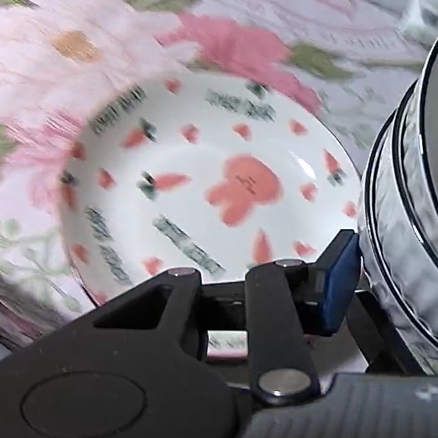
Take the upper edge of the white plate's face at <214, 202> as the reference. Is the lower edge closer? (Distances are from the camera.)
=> yes
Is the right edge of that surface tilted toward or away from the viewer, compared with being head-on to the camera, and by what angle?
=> 6 degrees away from the viewer
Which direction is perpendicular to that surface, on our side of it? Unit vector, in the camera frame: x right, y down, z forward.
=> x=0.09, y=-0.46, z=-0.89
